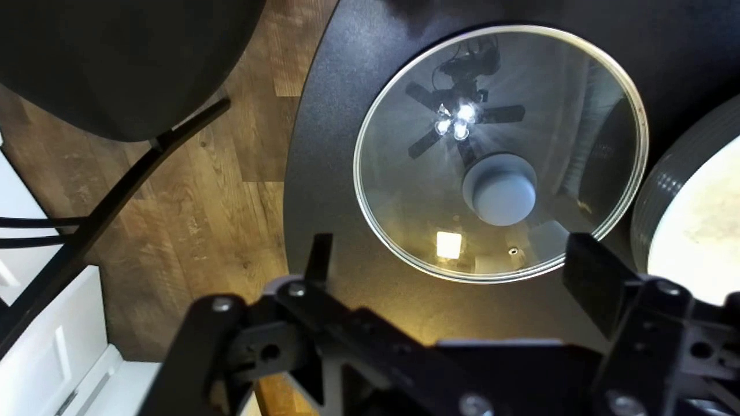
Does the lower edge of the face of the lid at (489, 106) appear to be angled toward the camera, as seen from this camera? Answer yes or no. No.
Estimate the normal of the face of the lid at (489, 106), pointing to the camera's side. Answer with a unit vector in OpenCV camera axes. (-0.11, 0.53, -0.84)
